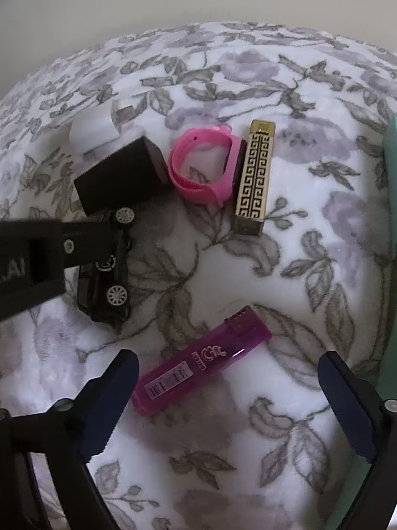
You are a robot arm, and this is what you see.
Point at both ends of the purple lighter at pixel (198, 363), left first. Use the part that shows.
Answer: (133, 404) and (261, 318)
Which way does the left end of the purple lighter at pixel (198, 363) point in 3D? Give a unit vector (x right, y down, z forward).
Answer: x=-0.82, y=0.58, z=-0.02
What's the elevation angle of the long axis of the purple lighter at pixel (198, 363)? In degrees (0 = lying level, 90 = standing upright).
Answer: 1 degree
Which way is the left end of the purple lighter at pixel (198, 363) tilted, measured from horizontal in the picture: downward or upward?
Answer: Down
